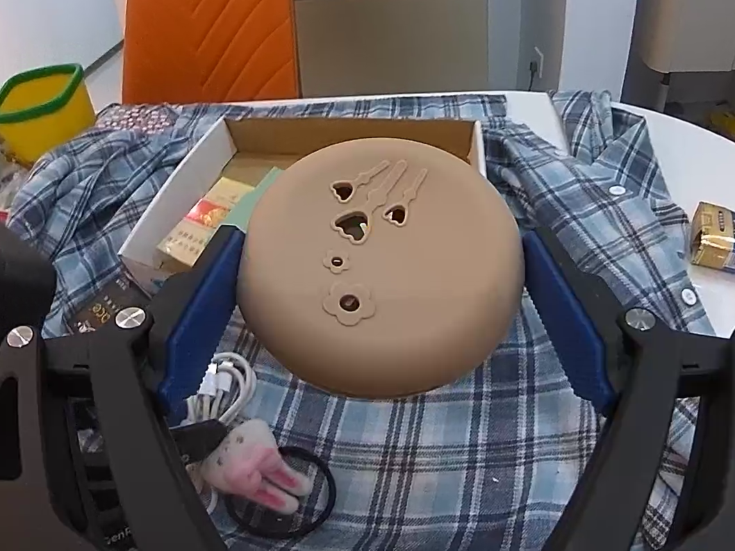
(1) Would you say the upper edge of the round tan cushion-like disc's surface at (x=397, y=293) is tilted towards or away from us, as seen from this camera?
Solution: Away
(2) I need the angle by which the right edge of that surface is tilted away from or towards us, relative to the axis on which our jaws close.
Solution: 1 degree towards
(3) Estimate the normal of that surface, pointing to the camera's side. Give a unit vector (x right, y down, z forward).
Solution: [-0.04, -0.45, -0.89]
